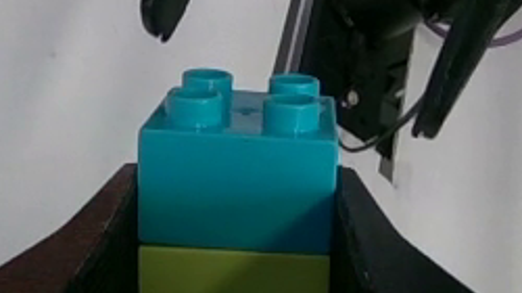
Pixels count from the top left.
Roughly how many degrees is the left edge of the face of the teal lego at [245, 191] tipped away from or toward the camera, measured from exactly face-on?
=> 4 degrees away.
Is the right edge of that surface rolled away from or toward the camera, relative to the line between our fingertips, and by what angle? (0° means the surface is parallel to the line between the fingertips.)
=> 1 degree toward.
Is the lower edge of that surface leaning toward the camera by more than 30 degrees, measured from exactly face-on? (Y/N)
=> N
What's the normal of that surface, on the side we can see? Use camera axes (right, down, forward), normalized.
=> x=-0.04, y=0.28, z=-0.96
